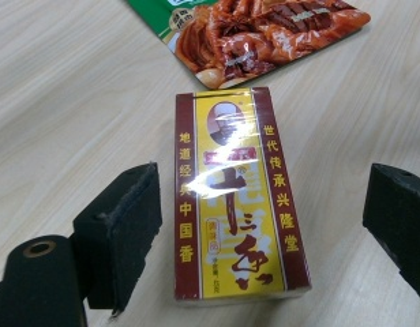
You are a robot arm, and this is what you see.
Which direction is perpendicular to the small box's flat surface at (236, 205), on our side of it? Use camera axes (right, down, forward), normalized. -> x=-0.08, y=-0.52, z=-0.85
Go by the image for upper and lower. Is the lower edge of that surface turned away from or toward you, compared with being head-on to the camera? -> Toward me
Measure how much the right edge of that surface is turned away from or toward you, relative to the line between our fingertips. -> 0°
